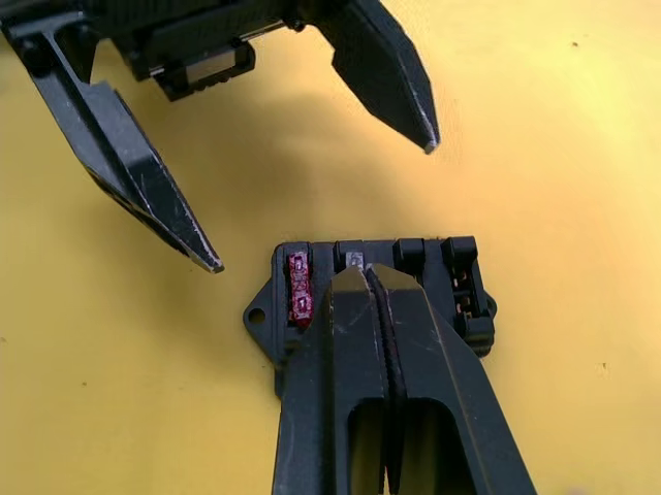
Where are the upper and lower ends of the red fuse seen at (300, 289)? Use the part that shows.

(298, 252) and (302, 327)

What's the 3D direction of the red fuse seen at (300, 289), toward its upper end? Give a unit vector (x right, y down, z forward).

(-0.08, -0.91, 0.41)

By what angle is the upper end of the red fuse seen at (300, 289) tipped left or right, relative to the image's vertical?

Left by 3 degrees.

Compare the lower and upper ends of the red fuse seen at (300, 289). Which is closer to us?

The lower end.

